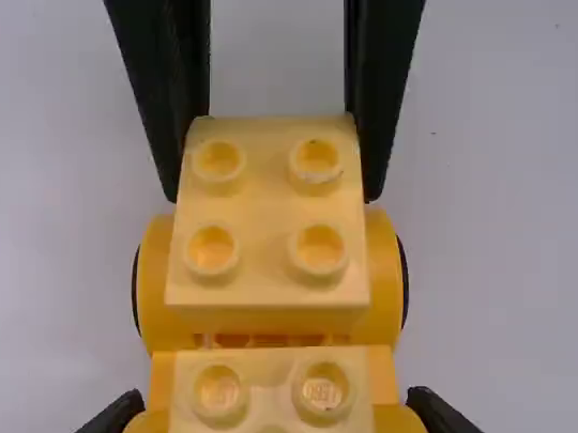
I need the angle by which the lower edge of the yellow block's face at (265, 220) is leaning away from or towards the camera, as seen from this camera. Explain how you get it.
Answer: Normal (right, down, forward): x=-0.02, y=-0.46, z=-0.89
Result: Towards the camera by 27°
